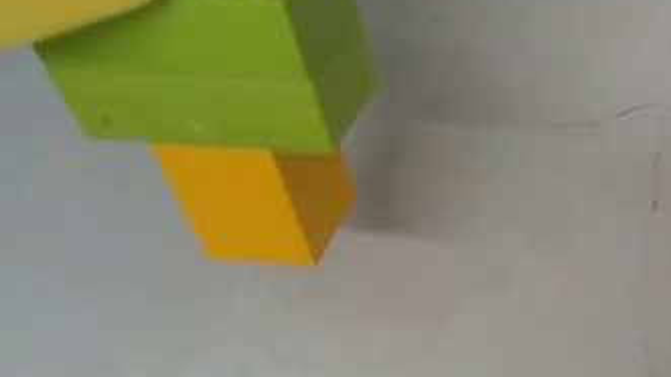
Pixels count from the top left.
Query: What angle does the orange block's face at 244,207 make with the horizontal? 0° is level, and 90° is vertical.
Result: 57 degrees
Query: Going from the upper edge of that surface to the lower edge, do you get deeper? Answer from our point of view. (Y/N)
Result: Y
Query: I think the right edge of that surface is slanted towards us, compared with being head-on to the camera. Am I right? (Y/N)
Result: Y
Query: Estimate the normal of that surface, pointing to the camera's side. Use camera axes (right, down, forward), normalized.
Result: x=-0.33, y=0.61, z=-0.72
